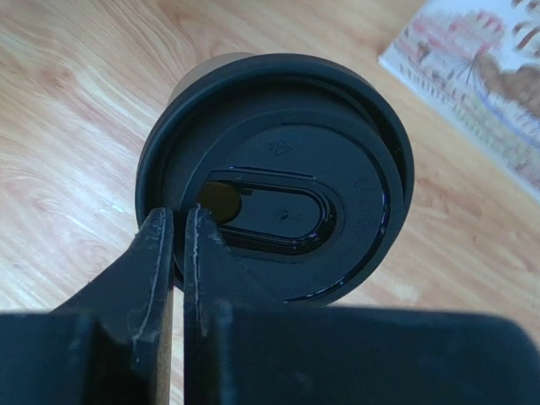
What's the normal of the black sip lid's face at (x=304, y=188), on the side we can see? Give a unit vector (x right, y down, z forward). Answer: [0.11, 0.48, -0.87]
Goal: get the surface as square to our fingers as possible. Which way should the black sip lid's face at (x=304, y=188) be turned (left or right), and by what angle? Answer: Turn it right by 2°
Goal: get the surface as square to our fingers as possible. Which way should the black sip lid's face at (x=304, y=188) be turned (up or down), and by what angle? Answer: Turn it down by 27°
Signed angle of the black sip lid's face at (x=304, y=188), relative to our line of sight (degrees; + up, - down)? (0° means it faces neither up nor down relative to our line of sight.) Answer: -28
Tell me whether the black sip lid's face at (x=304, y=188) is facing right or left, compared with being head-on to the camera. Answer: Right
